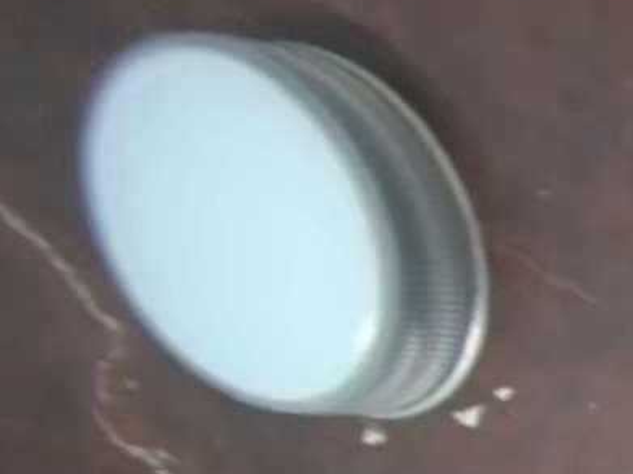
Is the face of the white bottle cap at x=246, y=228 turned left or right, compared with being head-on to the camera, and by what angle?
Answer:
50° left
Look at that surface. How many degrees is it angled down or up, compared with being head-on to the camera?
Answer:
4° down
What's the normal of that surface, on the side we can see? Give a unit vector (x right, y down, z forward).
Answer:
(-0.75, 0.04, -0.66)
